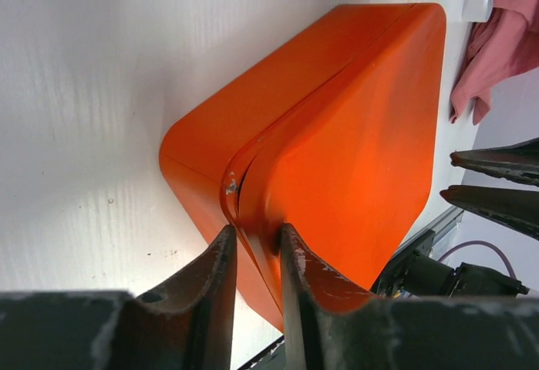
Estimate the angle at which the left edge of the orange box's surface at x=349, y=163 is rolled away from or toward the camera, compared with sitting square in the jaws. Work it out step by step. Normal (right, down, forward): (0.73, 0.30, -0.61)
Line between the fingertips: (1.00, -0.01, 0.02)
Result: Toward the camera by 46 deg.
